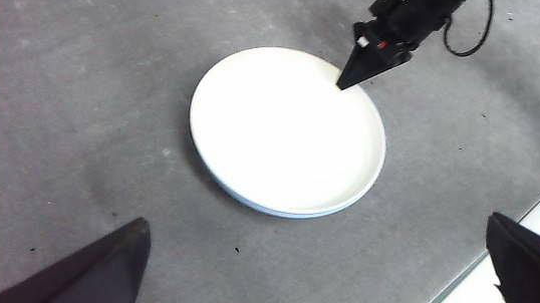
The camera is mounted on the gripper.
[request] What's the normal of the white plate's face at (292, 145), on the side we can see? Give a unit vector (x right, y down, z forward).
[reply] (0.15, -0.49, -0.86)
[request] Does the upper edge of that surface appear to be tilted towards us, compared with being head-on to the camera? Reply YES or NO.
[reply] NO
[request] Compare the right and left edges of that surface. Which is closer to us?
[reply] The left edge
